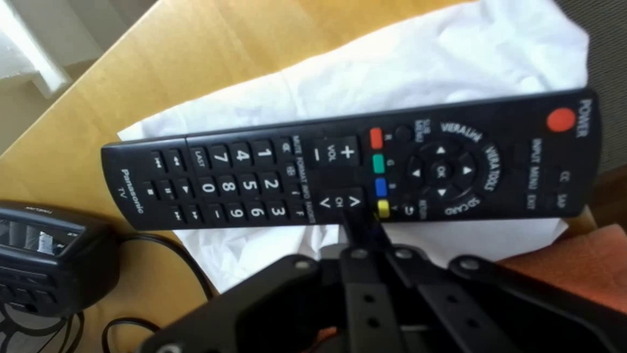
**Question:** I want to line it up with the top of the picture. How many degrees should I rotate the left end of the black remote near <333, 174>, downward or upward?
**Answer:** Turn it up by 4 degrees

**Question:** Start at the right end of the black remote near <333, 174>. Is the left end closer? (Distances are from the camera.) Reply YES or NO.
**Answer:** NO

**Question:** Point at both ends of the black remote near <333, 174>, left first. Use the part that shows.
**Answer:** <105, 192> and <601, 153>

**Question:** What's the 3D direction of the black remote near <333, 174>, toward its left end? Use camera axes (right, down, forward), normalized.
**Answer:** [-0.97, 0.07, 0.25]

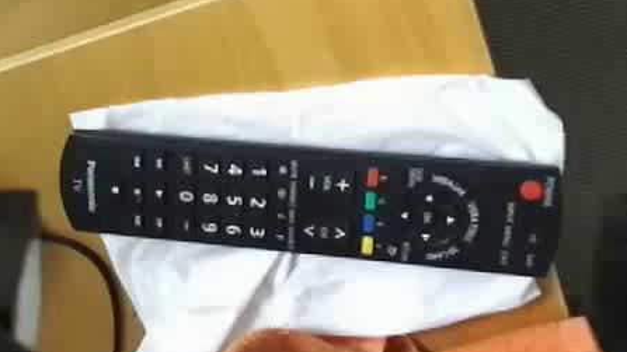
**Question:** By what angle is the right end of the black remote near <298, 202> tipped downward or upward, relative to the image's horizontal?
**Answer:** Down by 7 degrees

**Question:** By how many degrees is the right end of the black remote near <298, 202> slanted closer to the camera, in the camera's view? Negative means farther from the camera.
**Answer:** 6

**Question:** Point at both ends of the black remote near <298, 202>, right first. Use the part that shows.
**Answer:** <559, 232> and <59, 175>

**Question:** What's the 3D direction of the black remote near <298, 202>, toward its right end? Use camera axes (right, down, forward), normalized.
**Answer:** [0.99, 0.10, -0.09]

